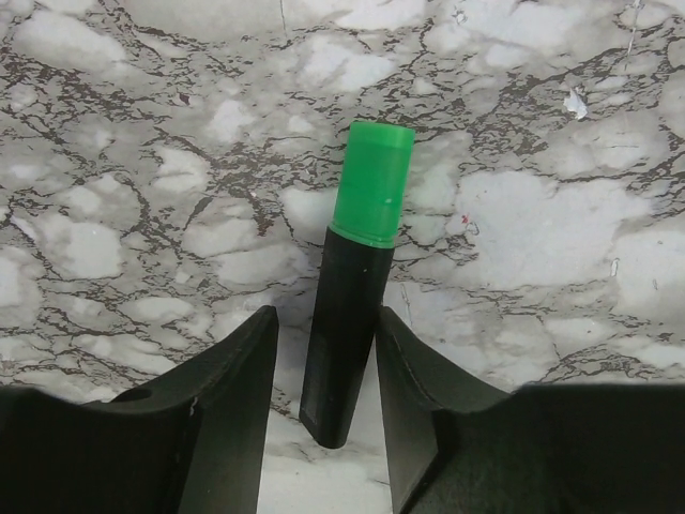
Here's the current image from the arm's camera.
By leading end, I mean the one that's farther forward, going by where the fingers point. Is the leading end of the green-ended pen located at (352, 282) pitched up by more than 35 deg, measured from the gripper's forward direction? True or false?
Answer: True.
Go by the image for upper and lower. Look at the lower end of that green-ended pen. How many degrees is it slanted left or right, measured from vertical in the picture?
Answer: 12 deg left.
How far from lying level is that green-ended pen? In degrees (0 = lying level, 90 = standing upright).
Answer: 1 deg.
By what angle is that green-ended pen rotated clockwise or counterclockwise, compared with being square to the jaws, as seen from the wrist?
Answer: 14 deg clockwise.
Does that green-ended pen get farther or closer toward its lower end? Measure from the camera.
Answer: Farther.
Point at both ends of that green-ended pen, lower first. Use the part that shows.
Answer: (316, 444) and (386, 124)
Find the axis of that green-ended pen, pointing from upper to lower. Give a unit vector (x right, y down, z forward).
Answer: (-0.20, 0.95, 0.26)
